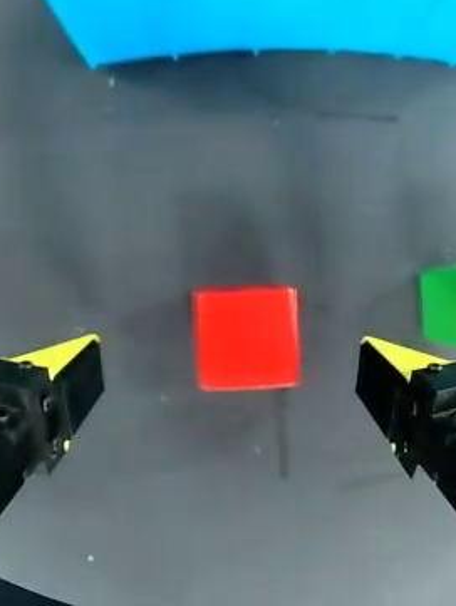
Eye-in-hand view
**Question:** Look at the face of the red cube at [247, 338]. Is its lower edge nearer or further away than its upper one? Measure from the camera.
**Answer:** Further away

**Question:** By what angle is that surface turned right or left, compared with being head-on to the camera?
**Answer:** 4° right

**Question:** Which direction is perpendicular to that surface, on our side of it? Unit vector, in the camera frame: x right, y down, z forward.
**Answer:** x=0.01, y=0.11, z=-0.99

